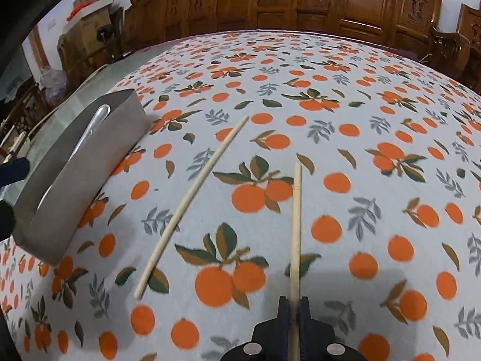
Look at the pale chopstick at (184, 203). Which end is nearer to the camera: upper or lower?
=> Lower.
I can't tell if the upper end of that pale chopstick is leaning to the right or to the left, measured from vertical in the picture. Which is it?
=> Right.
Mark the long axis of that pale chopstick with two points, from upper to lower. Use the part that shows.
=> (248, 115) and (136, 299)
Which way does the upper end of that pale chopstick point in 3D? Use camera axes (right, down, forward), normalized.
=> (0.42, -0.73, 0.53)
